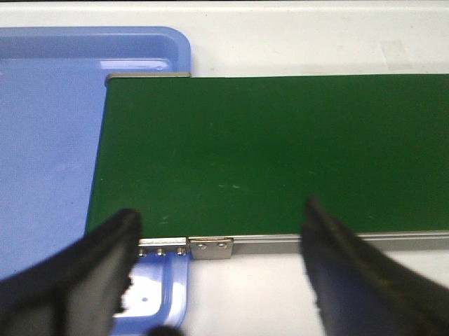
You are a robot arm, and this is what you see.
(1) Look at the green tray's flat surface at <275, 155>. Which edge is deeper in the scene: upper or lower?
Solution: the upper edge
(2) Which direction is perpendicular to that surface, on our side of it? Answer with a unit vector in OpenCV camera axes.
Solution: (0.01, -0.41, -0.91)
